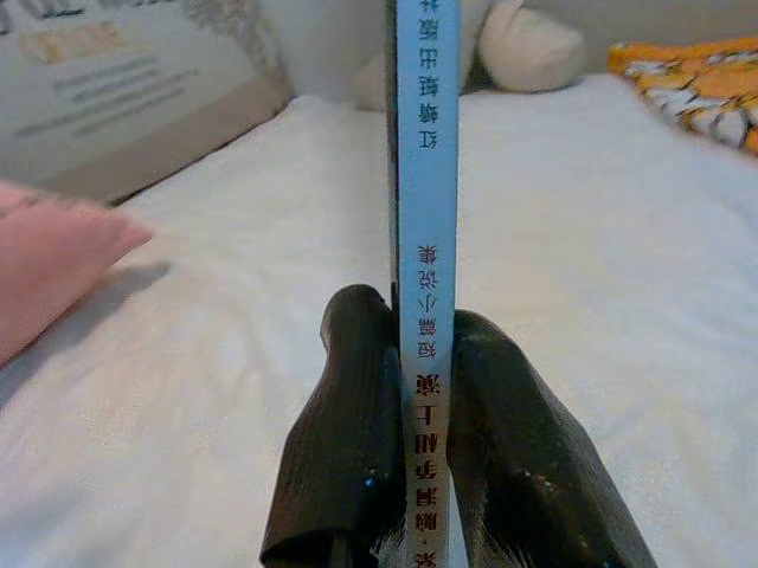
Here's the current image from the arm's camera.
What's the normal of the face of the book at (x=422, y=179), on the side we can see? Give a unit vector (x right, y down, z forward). (0.10, 0.24, -0.97)
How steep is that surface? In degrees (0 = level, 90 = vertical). 72°.
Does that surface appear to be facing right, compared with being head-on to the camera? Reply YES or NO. YES
